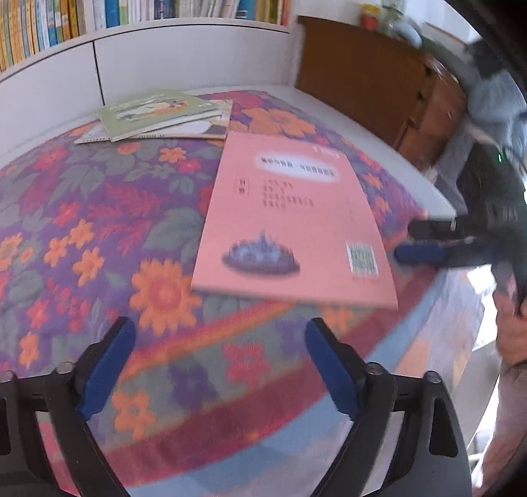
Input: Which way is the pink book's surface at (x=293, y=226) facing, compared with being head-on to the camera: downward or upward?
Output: upward
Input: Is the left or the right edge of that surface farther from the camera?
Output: the right edge
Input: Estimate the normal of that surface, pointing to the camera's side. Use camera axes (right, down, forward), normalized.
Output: (0.19, -0.58, -0.80)
